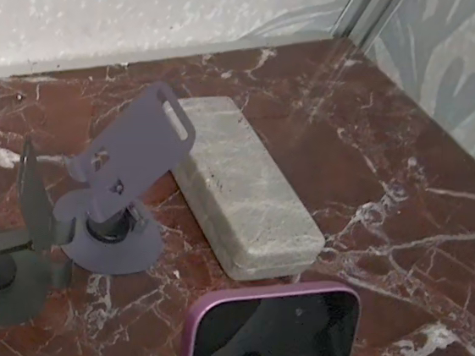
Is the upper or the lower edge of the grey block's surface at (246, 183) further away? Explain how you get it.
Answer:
Normal (right, down, forward): x=0.39, y=-0.69, z=-0.61
Result: Upper.
